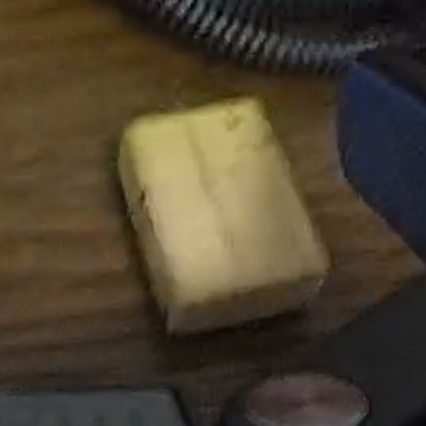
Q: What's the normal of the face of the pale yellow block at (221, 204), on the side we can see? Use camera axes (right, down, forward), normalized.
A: [0.14, -0.51, -0.85]
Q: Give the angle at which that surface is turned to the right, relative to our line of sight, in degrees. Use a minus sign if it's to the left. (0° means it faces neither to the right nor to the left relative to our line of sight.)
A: 10
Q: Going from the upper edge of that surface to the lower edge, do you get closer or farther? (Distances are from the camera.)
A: Closer.
